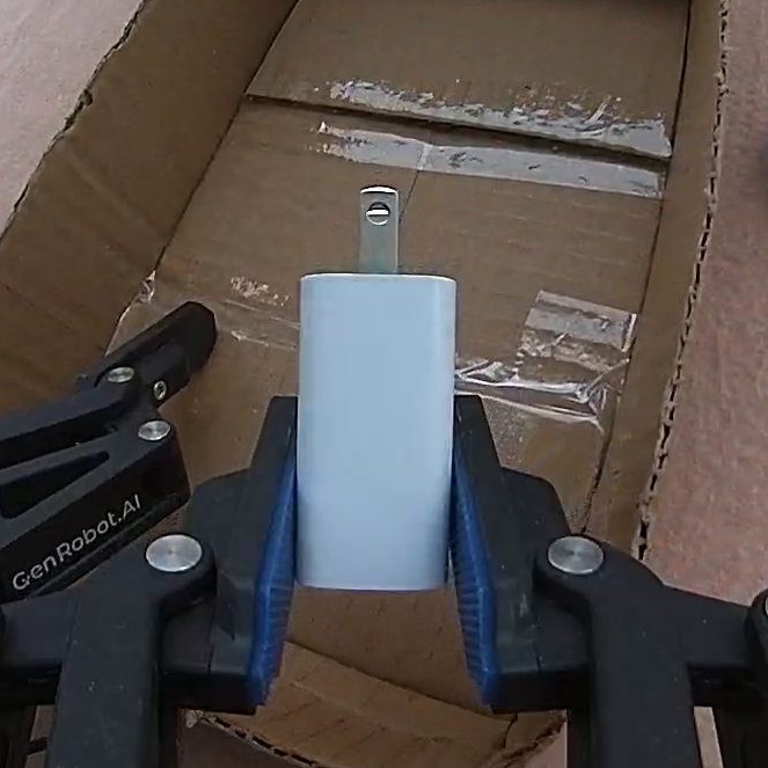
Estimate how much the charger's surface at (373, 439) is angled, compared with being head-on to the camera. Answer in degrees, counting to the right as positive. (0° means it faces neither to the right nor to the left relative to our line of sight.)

1

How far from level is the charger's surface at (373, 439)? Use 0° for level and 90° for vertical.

21 degrees.

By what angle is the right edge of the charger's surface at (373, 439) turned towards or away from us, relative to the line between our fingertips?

1 degree away from us.

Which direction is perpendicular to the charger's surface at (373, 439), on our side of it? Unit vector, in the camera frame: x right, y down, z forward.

x=0.04, y=-0.05, z=-1.00

